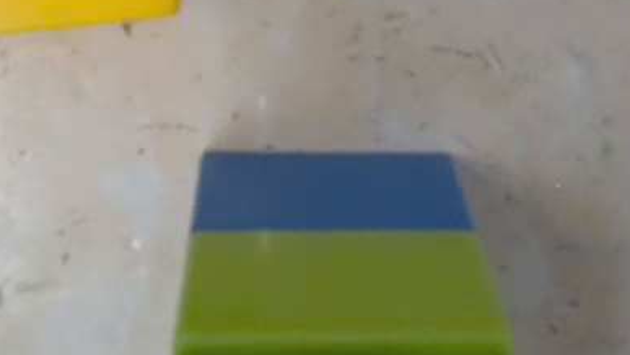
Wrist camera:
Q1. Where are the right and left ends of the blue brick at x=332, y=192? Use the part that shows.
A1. x=470, y=191 and x=193, y=194

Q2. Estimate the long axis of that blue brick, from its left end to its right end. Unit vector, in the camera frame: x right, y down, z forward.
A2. [1.00, -0.01, 0.02]

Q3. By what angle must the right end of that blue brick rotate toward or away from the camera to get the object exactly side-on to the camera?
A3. Turn it 2° toward the camera

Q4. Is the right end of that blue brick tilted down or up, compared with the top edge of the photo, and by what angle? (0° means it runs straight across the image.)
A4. 1° up

